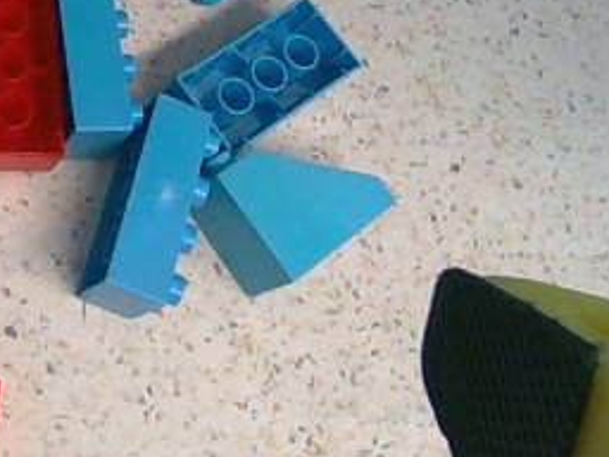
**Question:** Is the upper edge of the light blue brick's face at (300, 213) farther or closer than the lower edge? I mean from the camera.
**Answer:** Farther

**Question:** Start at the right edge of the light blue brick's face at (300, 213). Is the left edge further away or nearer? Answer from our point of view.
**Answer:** Nearer

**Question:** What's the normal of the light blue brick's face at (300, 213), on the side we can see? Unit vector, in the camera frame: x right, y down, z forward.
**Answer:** (0.48, -0.21, -0.85)

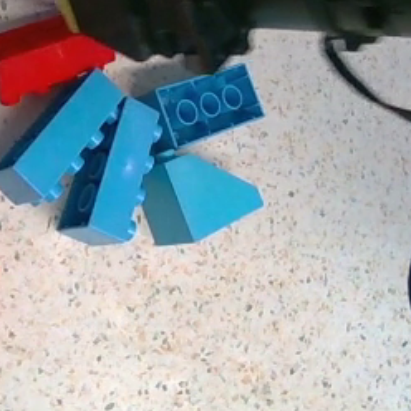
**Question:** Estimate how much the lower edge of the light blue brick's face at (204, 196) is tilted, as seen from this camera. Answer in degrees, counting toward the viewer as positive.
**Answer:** 7

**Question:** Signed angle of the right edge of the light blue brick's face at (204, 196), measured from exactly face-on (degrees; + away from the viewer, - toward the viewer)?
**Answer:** 38

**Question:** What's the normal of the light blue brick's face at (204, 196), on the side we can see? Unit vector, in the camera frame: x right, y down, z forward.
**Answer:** (0.61, -0.09, -0.79)

